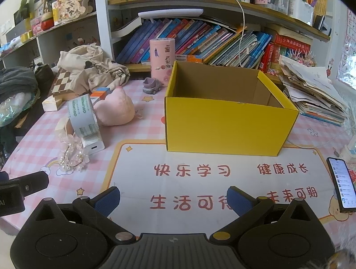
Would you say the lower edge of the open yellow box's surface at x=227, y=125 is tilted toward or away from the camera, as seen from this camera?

Away from the camera

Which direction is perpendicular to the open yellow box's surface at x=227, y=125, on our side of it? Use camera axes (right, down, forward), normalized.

x=-0.05, y=0.65, z=-0.76

